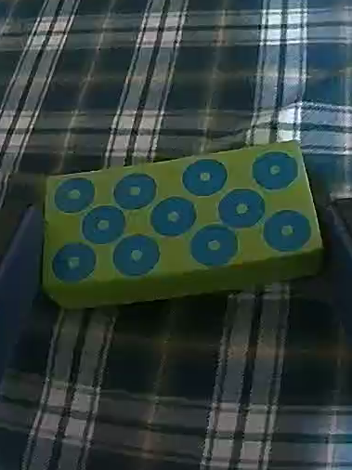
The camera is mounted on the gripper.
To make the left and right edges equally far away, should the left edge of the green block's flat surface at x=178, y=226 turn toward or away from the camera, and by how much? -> turn it 9° toward the camera
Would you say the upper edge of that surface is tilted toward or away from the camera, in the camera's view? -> away
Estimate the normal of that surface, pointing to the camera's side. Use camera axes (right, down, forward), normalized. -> x=-0.14, y=-0.40, z=-0.90
